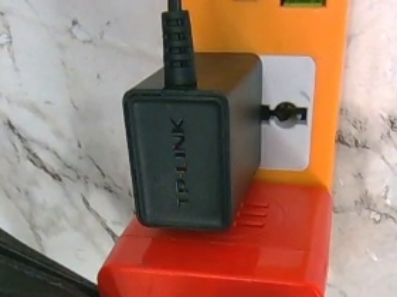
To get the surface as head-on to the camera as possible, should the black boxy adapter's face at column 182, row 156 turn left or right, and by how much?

turn it 15 degrees right

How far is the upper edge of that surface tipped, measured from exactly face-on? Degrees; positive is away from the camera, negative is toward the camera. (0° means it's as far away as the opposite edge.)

-19

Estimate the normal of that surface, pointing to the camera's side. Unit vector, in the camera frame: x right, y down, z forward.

(-0.23, 0.30, -0.93)

